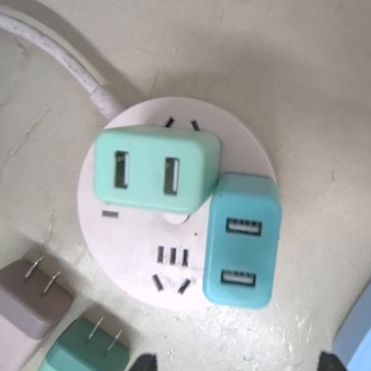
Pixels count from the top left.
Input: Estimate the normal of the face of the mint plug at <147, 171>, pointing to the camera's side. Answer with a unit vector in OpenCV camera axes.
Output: x=-0.23, y=0.16, z=-0.96
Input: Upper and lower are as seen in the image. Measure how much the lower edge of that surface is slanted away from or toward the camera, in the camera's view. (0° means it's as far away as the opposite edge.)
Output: 8° away from the camera
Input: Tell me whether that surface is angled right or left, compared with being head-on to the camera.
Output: Left
